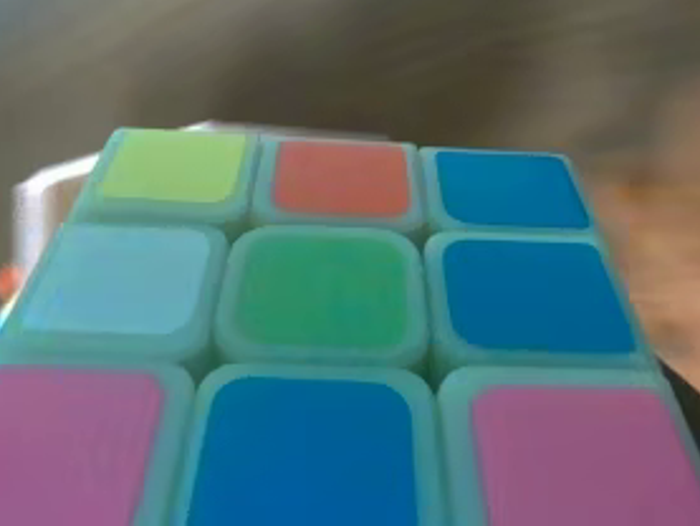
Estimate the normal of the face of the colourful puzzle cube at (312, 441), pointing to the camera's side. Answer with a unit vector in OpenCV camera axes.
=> [0.06, -0.75, -0.66]
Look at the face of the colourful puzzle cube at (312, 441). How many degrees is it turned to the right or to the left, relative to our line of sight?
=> 2 degrees right
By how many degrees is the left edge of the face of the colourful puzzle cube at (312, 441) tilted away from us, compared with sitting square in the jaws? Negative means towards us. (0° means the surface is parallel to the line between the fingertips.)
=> -1
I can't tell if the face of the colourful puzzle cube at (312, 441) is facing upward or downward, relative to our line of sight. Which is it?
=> up
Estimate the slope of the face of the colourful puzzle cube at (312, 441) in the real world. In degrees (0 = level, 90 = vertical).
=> 68 degrees
